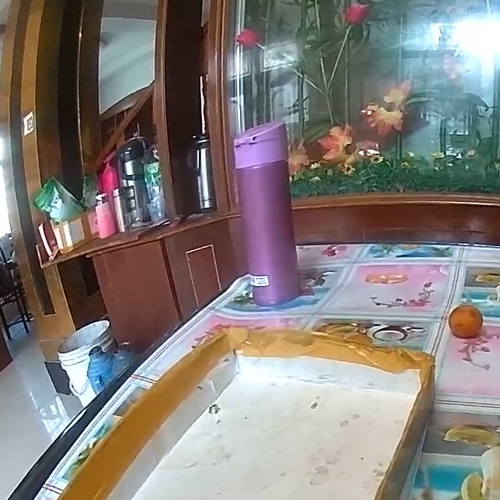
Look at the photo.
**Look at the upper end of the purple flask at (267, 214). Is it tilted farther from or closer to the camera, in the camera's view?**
Closer.

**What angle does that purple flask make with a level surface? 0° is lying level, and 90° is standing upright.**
89°.

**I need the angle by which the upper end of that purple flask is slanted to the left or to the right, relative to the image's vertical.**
6° left.

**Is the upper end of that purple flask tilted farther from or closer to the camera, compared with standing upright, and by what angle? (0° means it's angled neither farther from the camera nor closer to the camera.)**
1° farther.

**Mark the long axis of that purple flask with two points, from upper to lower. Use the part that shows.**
(260, 124) and (278, 303)

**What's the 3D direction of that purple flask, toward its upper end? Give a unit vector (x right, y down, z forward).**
x=-0.18, y=-0.96, z=-0.21

